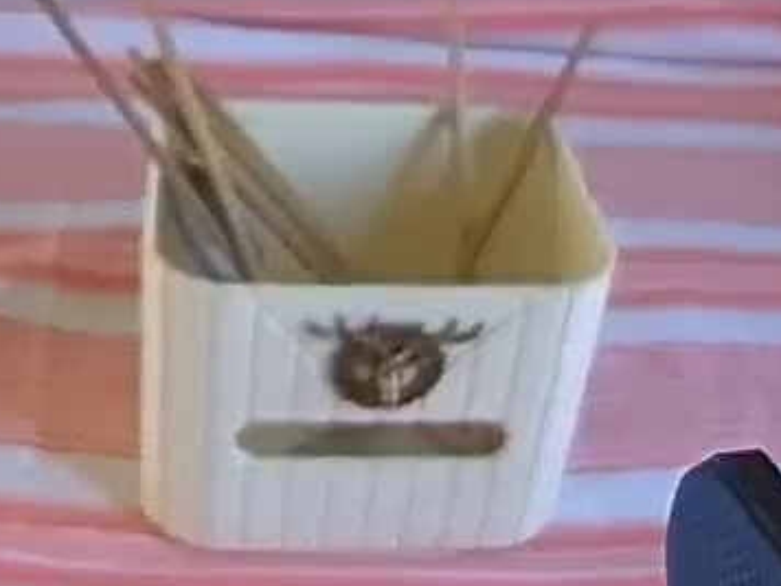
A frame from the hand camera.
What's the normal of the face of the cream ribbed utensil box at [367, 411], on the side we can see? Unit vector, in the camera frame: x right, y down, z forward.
[0.11, 0.58, -0.81]
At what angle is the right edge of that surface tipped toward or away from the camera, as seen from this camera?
7° away
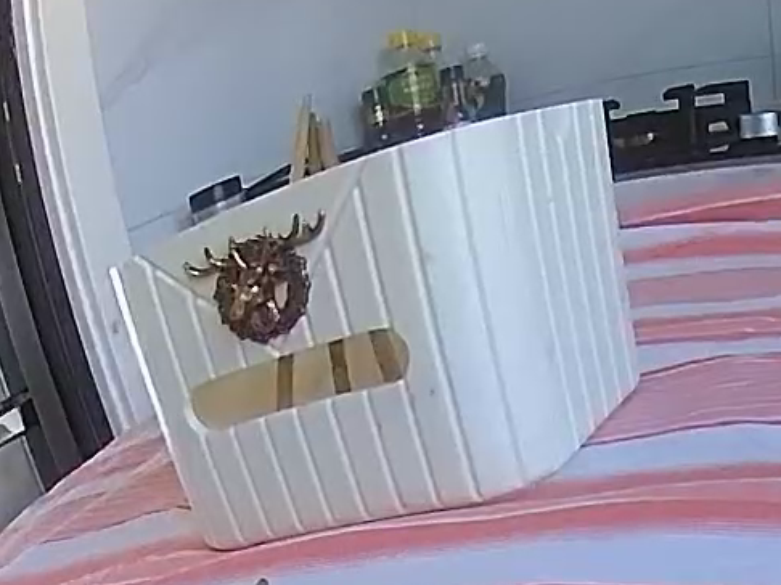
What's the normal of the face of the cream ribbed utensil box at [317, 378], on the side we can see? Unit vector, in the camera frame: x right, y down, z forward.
[-0.49, 0.26, -0.83]
